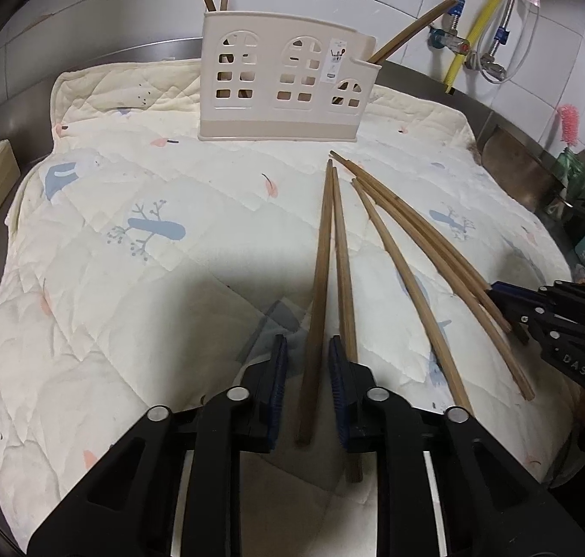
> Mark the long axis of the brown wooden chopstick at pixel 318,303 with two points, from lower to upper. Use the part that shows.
303,445 and 331,159
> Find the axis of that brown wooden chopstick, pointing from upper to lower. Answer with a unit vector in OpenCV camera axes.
(-0.14, 0.79, -0.60)
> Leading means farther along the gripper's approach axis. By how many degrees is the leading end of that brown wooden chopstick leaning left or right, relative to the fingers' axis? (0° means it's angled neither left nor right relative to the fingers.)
right by 8 deg
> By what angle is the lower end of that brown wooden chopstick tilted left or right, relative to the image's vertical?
left by 5 deg
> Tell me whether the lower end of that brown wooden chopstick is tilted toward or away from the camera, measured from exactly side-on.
toward
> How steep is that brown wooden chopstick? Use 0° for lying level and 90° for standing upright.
0 deg
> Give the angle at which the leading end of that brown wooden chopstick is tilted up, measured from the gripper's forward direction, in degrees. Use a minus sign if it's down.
37
